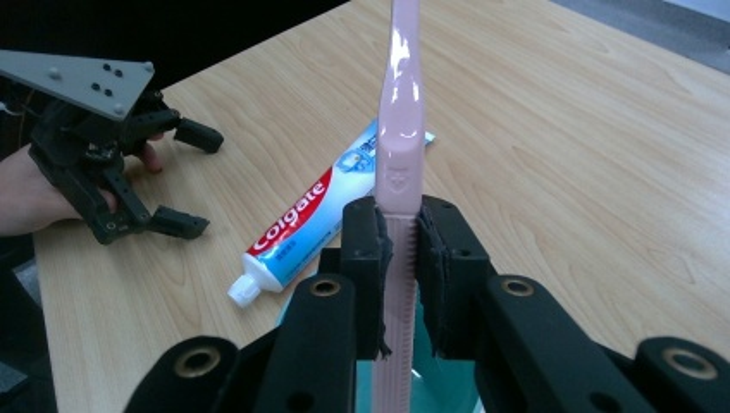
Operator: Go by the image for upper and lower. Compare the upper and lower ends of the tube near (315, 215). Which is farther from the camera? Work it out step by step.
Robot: Ends: upper (388, 130); lower (238, 305)
Axis, lower to upper (right, down, forward): [0.54, -0.69, 0.48]
Result: Upper
